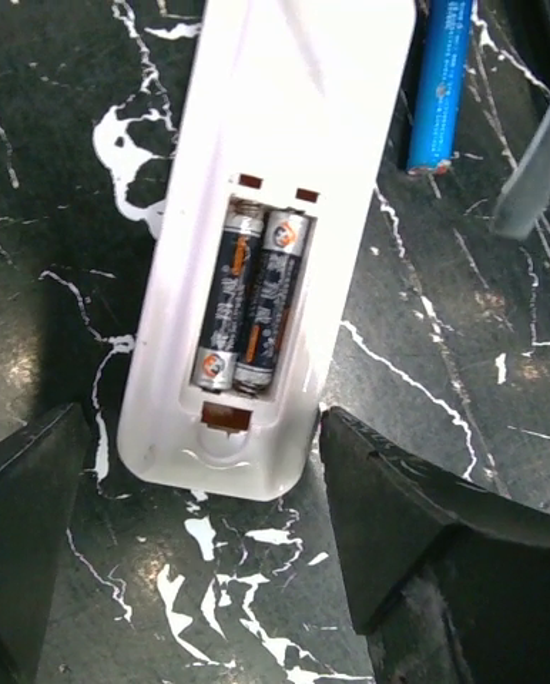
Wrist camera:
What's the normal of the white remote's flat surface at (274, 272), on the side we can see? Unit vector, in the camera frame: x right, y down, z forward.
x=0.22, y=0.17, z=-0.96
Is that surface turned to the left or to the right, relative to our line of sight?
Right
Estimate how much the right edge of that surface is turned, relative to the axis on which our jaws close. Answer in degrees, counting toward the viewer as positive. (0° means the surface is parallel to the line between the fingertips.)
-6
